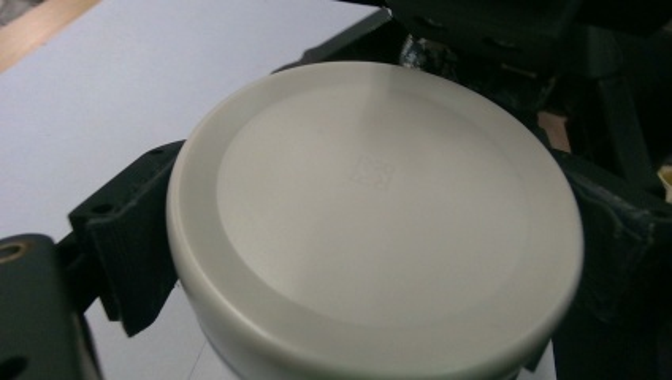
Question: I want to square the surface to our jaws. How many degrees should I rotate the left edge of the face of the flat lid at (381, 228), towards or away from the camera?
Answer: Turn it away from the camera by 3 deg.

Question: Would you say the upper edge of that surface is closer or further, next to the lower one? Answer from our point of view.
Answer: Further.

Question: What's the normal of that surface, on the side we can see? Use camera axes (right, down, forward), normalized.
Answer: x=0.05, y=-0.58, z=-0.81

